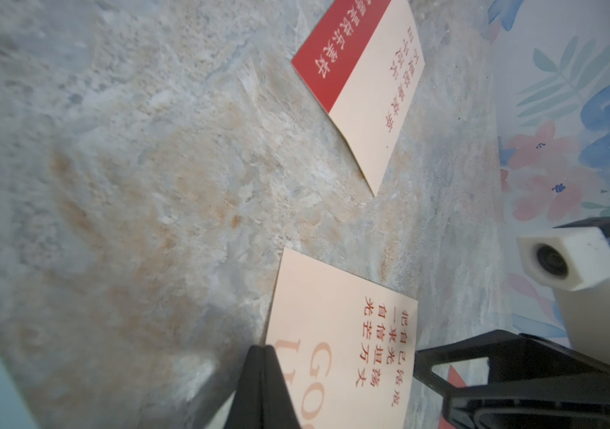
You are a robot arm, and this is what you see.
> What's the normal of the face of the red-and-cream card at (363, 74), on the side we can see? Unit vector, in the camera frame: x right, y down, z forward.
[0.72, -0.03, -0.70]
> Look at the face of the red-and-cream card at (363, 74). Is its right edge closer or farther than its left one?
farther
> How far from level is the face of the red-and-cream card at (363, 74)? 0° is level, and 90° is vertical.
0°
